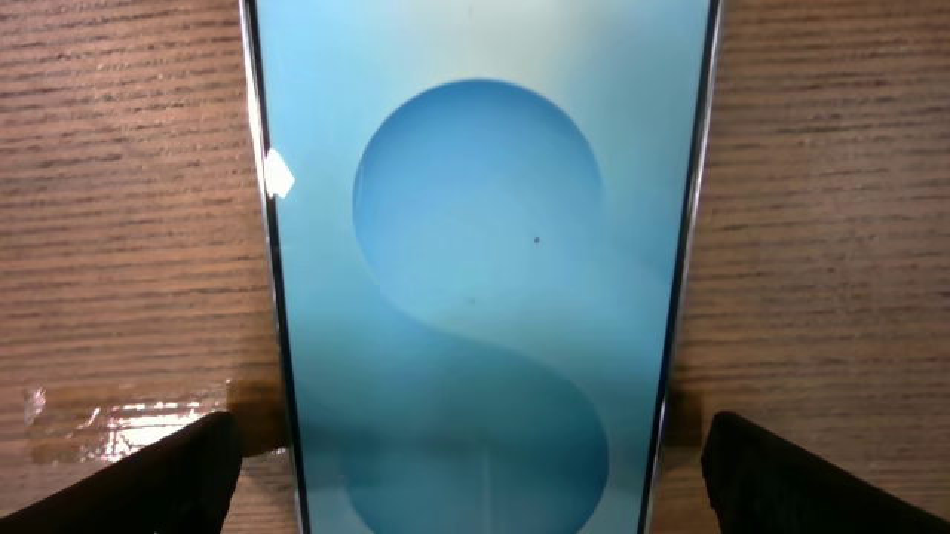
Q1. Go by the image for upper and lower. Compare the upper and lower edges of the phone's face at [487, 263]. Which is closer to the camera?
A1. the upper edge

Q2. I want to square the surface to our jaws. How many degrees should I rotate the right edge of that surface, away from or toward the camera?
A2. turn it toward the camera by 2 degrees

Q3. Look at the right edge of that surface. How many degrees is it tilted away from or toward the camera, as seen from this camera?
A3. away from the camera by 4 degrees

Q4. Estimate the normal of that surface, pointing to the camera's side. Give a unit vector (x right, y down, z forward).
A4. x=0.04, y=0.26, z=-0.96

